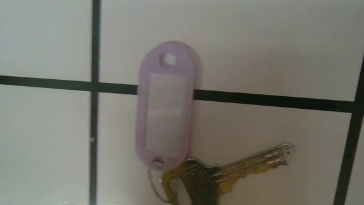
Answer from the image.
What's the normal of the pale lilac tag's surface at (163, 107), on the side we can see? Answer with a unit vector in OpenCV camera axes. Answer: x=-0.16, y=0.03, z=-0.99
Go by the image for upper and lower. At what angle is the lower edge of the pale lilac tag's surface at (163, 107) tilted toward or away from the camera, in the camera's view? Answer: 3 deg away from the camera
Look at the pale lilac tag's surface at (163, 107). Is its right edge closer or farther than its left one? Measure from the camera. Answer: closer
